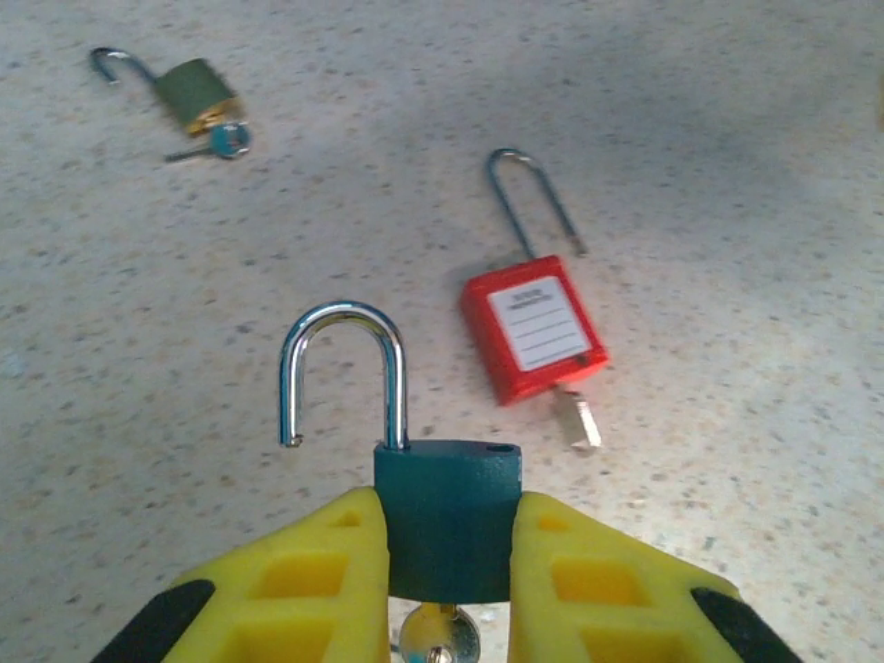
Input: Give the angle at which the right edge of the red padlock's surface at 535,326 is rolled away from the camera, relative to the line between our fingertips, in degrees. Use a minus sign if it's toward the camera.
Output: 10
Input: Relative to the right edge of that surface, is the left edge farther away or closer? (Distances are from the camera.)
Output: Closer.
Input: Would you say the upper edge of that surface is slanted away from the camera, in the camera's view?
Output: Yes.
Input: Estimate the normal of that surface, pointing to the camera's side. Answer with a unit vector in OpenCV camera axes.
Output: x=0.15, y=-0.34, z=-0.93
